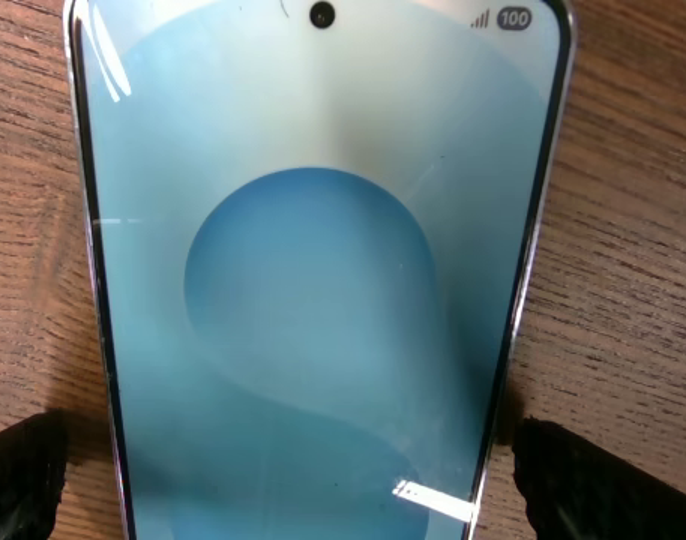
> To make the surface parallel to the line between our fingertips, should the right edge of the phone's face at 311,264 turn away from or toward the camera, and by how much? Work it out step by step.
Normal (right, down, forward): x=0.12, y=0.33, z=-0.94
Line between the fingertips: x=1.00, y=0.01, z=0.09
Result: turn it 2 deg toward the camera
